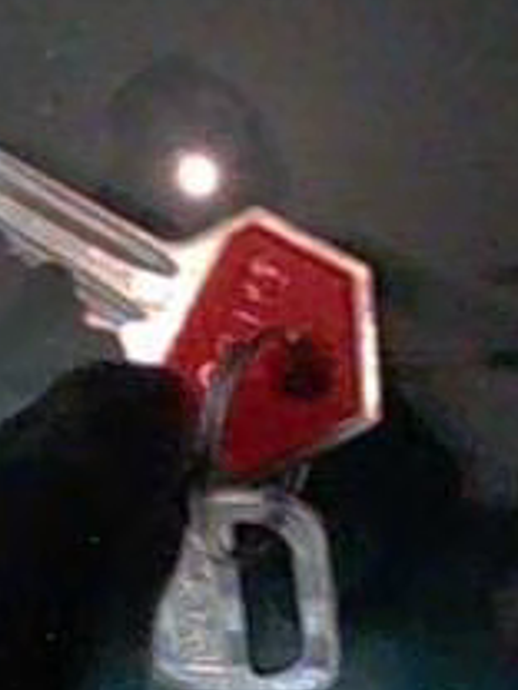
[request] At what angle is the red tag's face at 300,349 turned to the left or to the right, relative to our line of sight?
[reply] To the left by 6°.
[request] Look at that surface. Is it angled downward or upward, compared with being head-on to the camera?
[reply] Upward.
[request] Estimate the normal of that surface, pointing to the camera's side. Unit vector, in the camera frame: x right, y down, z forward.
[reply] (-0.14, -0.24, -0.96)
